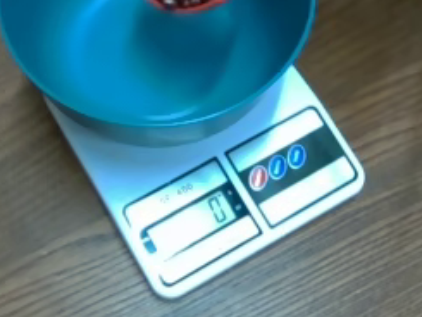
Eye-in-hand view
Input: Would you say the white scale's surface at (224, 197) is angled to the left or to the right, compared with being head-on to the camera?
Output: right
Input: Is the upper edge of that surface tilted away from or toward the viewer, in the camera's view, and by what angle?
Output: away by 14°
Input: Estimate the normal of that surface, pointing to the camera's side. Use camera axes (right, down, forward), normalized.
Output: (0.12, -0.31, -0.94)
